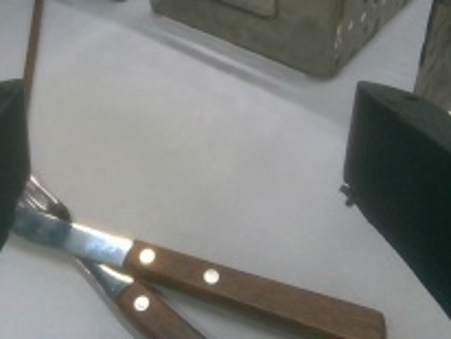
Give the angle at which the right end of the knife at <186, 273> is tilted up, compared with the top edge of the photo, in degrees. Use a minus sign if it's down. -17
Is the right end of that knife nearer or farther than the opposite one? nearer
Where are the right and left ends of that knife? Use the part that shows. <384, 332> and <12, 221>
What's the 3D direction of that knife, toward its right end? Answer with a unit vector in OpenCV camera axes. (0.95, 0.16, -0.28)
